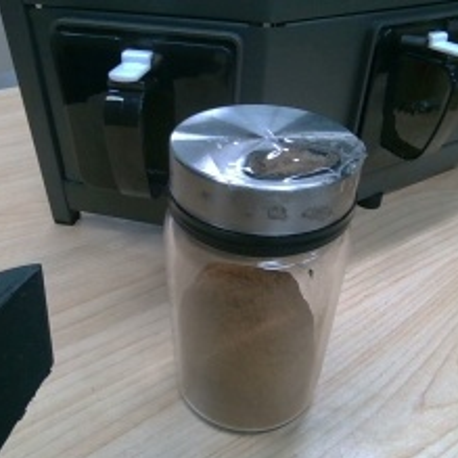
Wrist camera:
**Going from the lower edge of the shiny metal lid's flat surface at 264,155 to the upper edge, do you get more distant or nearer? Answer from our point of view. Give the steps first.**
Normal (right, down, forward): x=0.04, y=-0.78, z=-0.63
Result: More distant.

